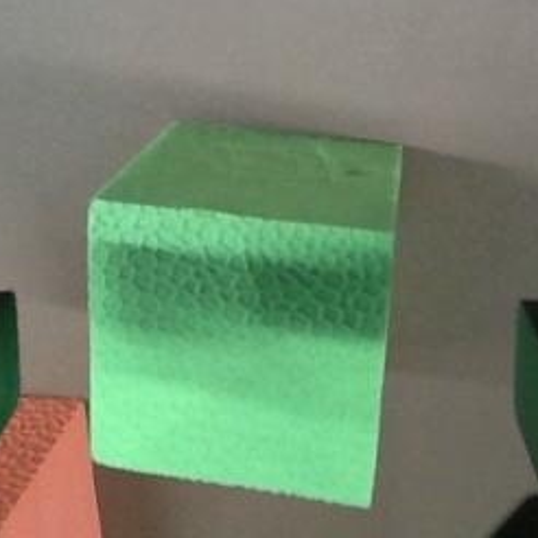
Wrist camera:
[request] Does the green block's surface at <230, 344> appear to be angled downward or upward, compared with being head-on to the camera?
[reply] Down
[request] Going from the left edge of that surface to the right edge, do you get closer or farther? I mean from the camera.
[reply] Closer
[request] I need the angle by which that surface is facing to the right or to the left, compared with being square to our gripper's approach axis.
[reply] Left by 7°
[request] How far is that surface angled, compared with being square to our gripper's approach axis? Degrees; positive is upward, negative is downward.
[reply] -6
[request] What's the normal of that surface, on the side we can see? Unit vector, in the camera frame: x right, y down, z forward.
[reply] [-0.18, 0.46, -0.87]
